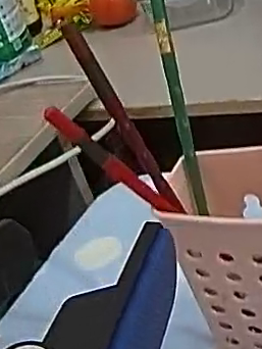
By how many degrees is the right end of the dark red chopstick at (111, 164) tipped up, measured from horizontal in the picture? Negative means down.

-39

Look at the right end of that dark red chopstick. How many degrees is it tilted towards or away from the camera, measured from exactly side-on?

Away by 25 deg

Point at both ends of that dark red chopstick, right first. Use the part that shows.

(178, 217) and (45, 110)

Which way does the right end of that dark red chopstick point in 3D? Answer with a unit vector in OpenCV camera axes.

x=0.70, y=0.55, z=0.45

